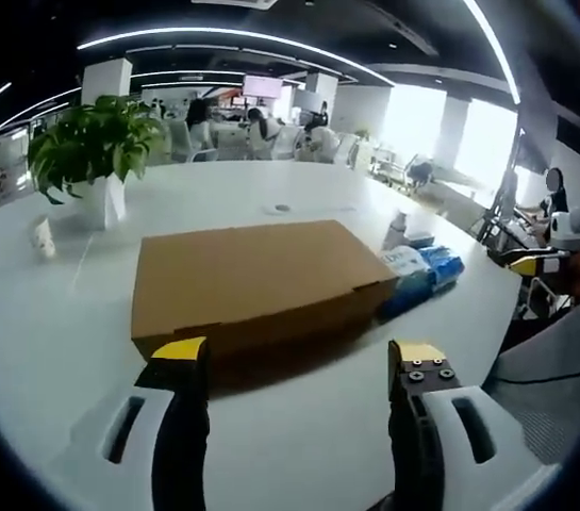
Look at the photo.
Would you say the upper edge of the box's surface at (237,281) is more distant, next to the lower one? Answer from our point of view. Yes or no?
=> yes
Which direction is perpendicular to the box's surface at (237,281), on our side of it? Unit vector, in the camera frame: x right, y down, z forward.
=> x=0.14, y=-0.80, z=-0.58
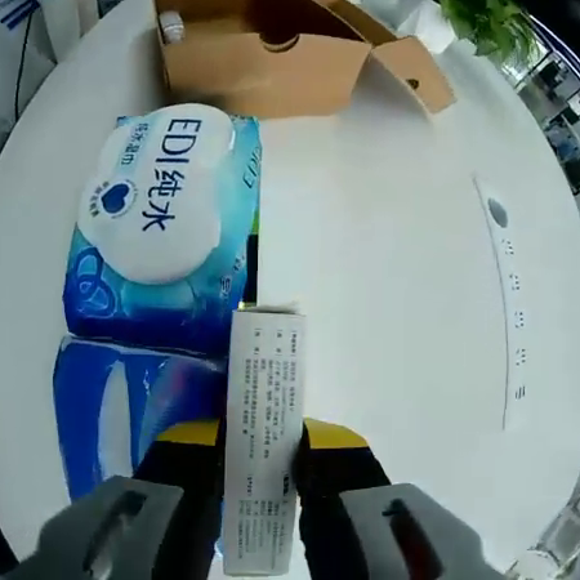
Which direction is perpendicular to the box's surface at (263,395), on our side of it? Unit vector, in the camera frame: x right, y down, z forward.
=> x=0.19, y=-0.30, z=-0.94
